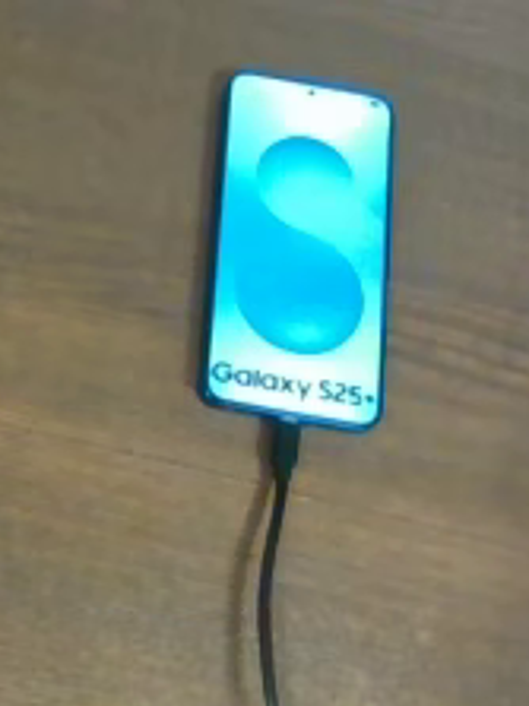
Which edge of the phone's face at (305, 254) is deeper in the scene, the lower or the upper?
upper
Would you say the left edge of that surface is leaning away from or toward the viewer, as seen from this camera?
toward
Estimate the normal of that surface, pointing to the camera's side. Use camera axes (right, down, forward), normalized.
x=0.42, y=-0.40, z=-0.82
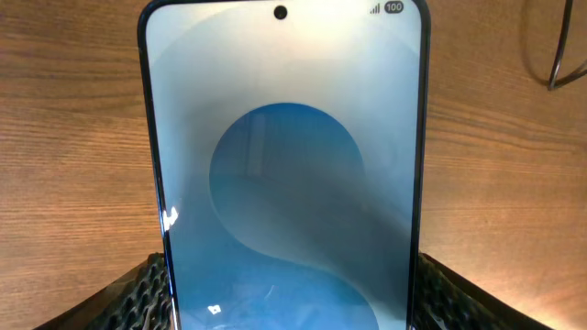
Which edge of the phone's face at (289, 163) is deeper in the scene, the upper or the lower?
lower
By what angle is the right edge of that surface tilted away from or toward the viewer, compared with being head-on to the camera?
toward by 2°
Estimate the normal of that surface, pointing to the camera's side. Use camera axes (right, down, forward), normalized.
x=-0.02, y=0.20, z=-0.98
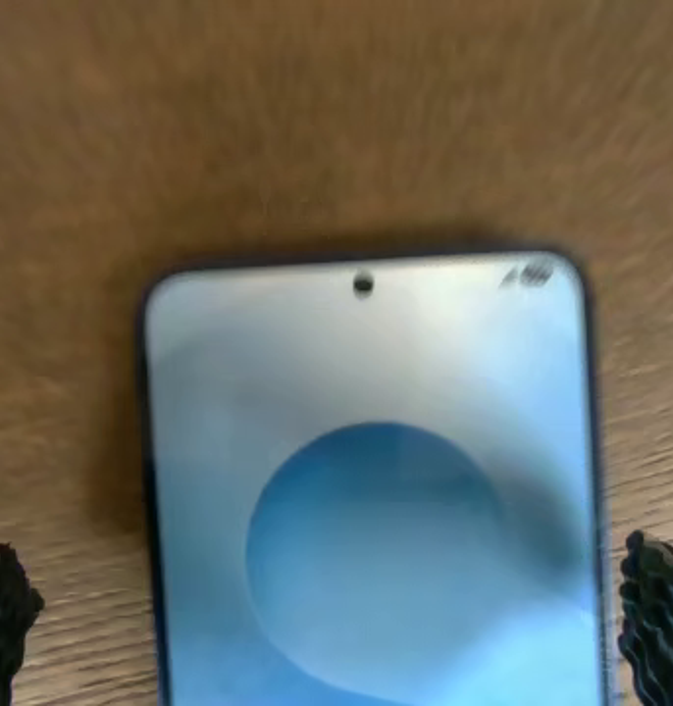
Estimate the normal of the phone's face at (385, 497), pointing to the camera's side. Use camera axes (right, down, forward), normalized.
x=0.02, y=0.02, z=-1.00
